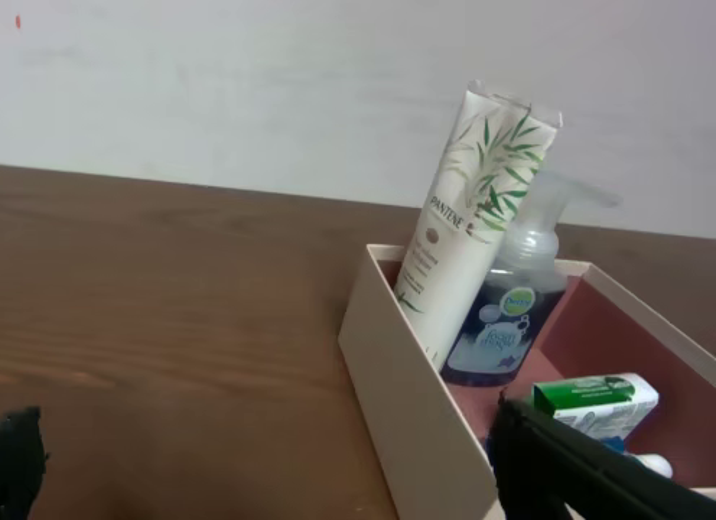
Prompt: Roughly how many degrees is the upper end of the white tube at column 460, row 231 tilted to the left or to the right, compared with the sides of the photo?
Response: Right by 22 degrees.

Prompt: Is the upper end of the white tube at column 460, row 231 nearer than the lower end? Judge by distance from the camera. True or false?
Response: True.

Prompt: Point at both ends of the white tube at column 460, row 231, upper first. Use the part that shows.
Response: column 517, row 90 and column 409, row 357

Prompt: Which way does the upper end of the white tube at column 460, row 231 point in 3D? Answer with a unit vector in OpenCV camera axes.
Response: x=0.26, y=-0.87, z=-0.42

